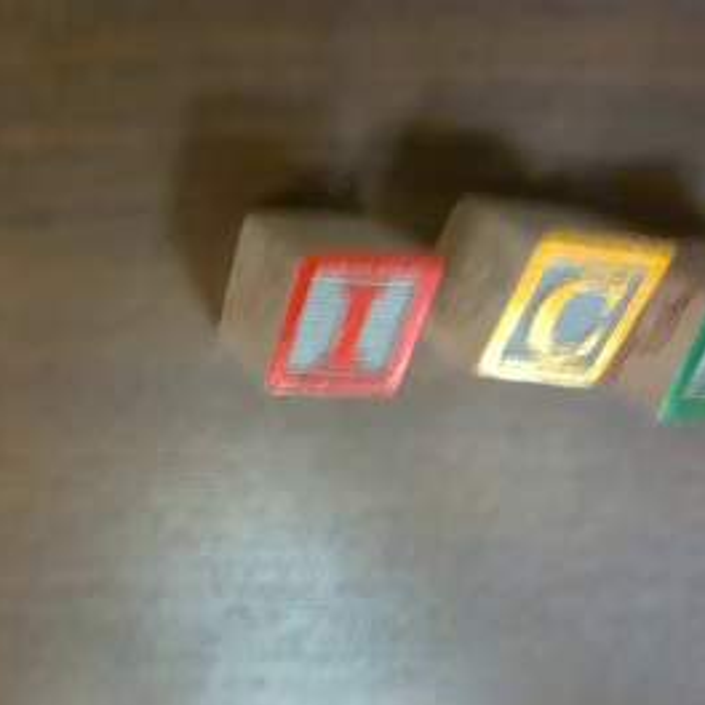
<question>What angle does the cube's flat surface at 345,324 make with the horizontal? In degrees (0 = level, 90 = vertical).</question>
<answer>1 degree</answer>
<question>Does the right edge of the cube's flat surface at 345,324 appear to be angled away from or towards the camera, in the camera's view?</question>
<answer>away</answer>
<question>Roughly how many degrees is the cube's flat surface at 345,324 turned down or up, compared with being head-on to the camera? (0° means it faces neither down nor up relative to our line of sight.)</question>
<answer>26 degrees down</answer>
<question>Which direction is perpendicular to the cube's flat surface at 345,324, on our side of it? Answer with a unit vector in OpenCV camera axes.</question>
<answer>[0.40, 0.42, -0.81]</answer>
